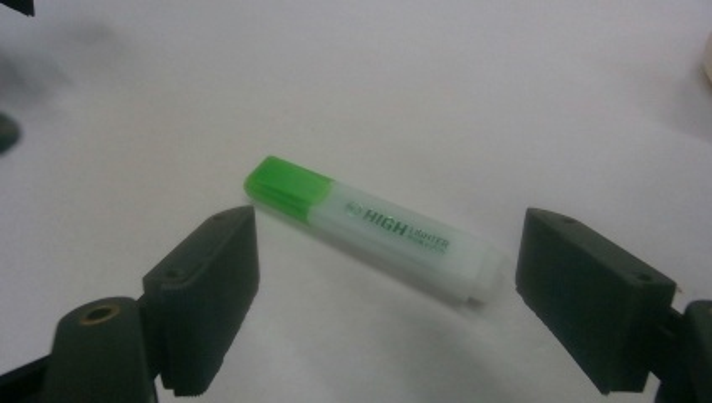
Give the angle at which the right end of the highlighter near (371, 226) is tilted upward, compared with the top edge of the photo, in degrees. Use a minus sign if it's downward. -25
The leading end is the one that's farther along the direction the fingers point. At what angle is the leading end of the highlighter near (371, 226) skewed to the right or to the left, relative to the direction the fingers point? 63° to the left
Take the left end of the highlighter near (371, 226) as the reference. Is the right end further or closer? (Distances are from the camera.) closer
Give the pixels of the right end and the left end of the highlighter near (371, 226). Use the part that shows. (498, 285) and (250, 170)
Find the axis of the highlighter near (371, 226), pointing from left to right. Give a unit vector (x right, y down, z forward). (0.86, 0.38, -0.33)
